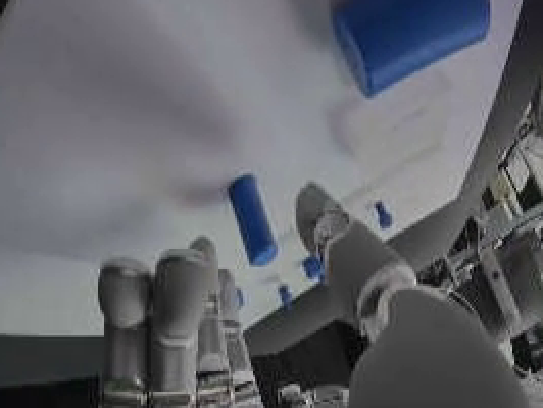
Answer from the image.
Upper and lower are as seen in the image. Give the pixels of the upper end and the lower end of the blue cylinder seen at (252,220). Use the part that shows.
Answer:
(240,177) and (264,263)
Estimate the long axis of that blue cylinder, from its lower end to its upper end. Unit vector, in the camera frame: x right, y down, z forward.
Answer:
(-0.31, -0.76, 0.57)
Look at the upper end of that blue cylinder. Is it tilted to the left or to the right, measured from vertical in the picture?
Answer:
To the left.
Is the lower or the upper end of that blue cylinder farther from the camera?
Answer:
The upper end.
